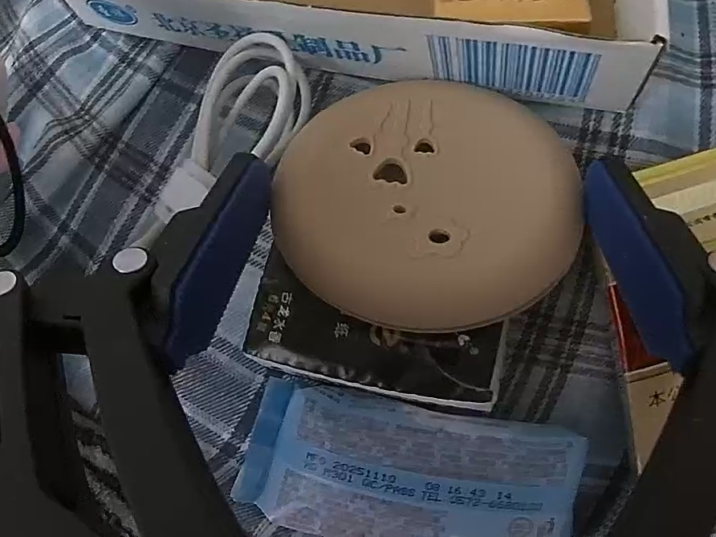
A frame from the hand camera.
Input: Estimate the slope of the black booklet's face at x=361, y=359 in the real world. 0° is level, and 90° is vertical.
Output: 2°
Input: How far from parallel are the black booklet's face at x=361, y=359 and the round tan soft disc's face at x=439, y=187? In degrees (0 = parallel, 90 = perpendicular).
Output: 14°
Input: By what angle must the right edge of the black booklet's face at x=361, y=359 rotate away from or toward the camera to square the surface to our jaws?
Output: turn it away from the camera by 6°
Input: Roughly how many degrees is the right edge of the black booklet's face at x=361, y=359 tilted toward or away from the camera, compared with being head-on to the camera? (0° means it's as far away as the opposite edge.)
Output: toward the camera by 12°
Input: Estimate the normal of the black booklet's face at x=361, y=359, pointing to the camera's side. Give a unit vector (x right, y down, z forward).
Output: [-0.22, -0.18, -0.96]
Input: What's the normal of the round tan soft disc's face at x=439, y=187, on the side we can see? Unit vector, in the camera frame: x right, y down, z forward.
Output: [-0.14, -0.41, -0.90]
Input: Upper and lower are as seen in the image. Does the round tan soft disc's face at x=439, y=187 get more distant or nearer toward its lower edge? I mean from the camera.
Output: nearer
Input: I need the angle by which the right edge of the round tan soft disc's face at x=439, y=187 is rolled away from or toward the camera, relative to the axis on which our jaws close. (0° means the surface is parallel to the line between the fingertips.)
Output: toward the camera by 3°
